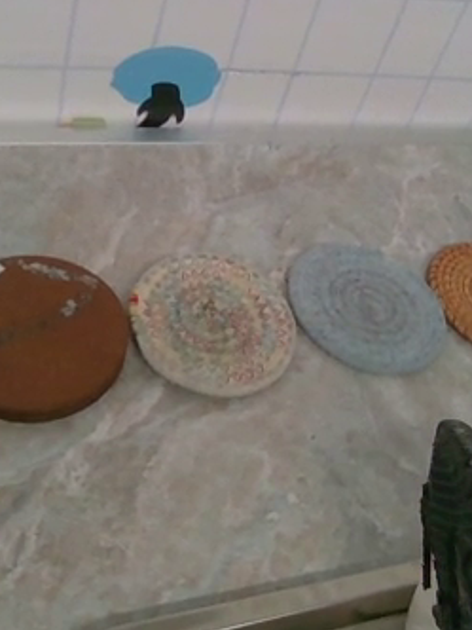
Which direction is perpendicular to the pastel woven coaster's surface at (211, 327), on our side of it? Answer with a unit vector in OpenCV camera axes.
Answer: (0.24, -0.62, -0.75)
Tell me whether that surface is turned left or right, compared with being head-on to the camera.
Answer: right
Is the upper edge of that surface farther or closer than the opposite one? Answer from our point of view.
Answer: farther
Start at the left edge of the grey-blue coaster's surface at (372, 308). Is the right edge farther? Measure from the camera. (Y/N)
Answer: Y
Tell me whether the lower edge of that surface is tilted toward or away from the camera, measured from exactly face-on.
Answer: toward
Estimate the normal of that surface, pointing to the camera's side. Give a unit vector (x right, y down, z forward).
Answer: (0.22, -0.62, -0.76)
